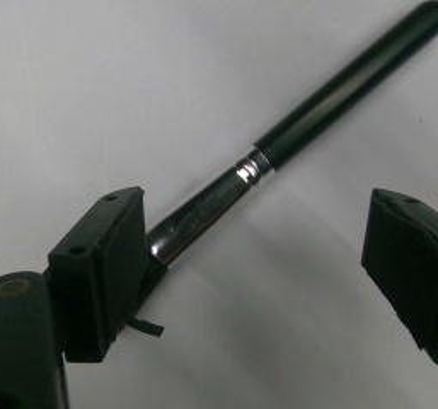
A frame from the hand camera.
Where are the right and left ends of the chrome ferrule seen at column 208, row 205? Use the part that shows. column 264, row 156 and column 152, row 254
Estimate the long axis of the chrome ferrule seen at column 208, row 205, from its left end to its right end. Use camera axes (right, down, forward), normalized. [0.75, -0.66, -0.01]
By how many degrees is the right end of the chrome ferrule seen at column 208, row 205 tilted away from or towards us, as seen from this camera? 2° towards us
